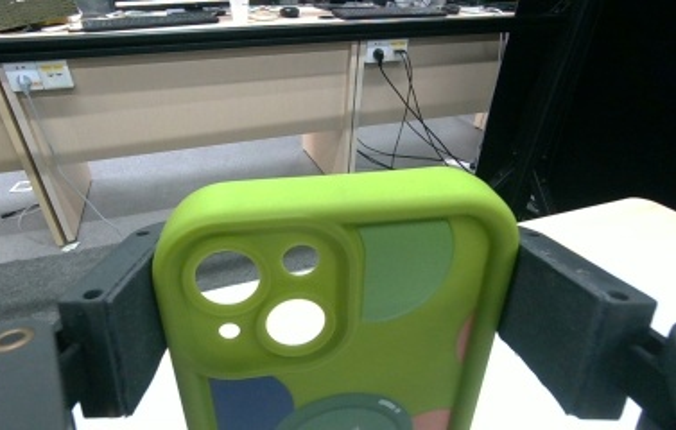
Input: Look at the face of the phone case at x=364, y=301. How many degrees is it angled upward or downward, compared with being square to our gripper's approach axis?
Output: down by 4 deg
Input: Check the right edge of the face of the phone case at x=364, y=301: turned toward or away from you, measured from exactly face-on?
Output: away
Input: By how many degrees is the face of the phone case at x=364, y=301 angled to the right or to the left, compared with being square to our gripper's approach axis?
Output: right by 5 deg
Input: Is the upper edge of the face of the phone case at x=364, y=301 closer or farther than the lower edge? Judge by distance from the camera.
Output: closer
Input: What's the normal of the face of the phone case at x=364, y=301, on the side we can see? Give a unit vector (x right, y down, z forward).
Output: x=0.17, y=0.36, z=-0.92
